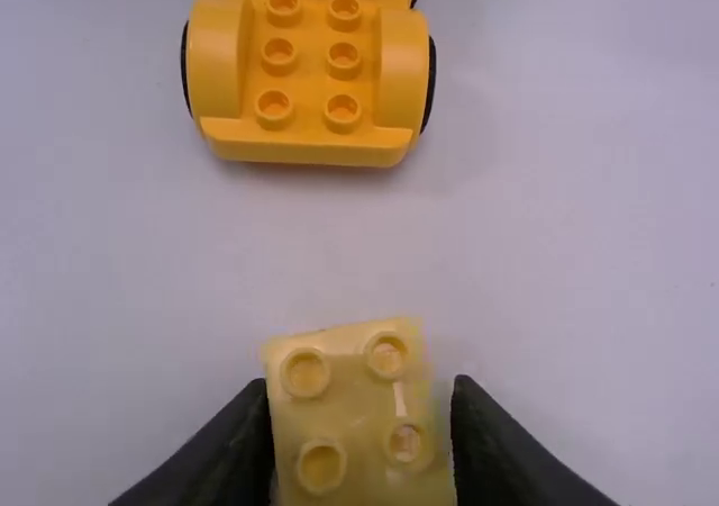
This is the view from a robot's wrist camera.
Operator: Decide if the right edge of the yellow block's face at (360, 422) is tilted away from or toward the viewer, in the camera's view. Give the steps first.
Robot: Normal (right, down, forward): (0.14, -0.32, -0.94)
Result: away
